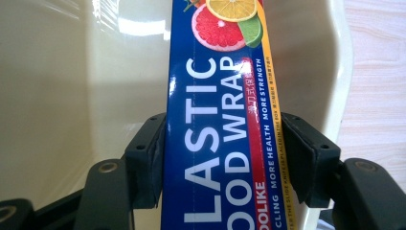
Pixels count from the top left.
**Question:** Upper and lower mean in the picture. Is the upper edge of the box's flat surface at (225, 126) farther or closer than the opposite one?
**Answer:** Farther.

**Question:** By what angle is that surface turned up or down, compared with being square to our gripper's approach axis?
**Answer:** 32° up.

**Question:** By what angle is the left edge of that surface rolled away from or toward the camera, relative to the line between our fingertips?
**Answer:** 3° toward.

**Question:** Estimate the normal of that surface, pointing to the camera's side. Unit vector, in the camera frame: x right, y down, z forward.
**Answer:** x=0.05, y=-0.26, z=-0.97

